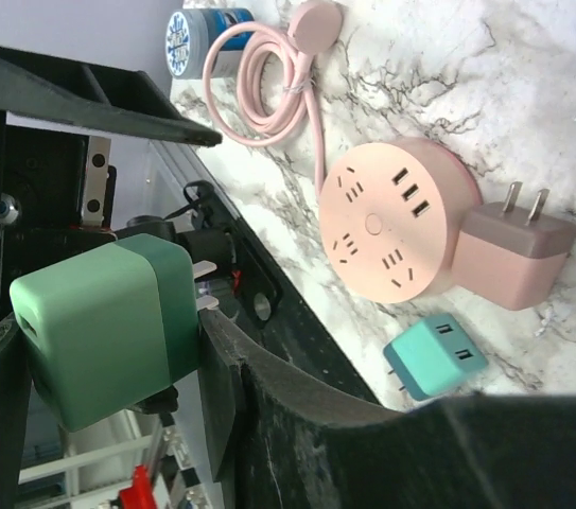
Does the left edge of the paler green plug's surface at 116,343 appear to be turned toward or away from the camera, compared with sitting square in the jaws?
toward the camera

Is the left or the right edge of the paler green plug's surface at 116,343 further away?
the right edge

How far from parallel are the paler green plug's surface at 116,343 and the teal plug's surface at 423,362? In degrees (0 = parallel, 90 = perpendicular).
88°

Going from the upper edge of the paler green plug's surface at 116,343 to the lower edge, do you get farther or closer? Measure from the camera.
farther

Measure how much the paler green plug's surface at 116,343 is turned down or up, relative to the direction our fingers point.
up by 37°

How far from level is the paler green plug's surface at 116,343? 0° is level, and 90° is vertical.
84°

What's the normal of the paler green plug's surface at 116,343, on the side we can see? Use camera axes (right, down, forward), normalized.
x=0.66, y=0.21, z=-0.72

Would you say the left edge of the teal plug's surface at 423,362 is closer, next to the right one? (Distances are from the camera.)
nope

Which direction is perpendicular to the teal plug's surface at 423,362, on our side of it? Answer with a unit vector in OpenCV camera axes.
x=-0.77, y=0.11, z=-0.63

